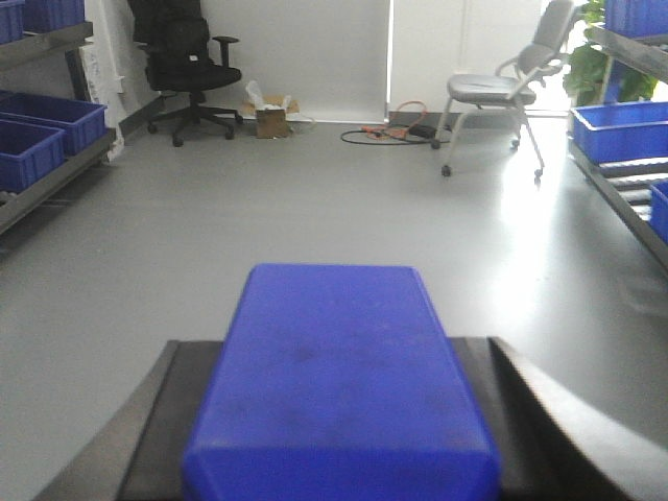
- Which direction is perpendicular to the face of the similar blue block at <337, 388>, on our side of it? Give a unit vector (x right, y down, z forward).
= (0.01, -0.90, -0.44)
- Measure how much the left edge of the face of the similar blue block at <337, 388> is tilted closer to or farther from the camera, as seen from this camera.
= 1° closer
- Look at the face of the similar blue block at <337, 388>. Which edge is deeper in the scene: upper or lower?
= upper
